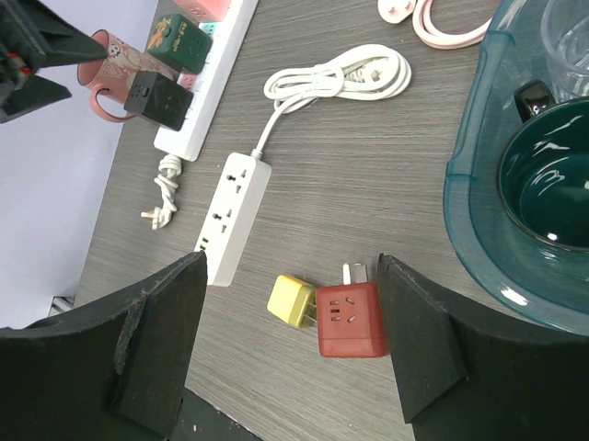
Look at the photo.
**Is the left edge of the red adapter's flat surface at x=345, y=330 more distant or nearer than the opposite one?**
More distant.

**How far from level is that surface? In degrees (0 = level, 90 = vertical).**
1°.

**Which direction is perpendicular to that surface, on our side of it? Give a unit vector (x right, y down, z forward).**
x=-0.56, y=-0.21, z=-0.80

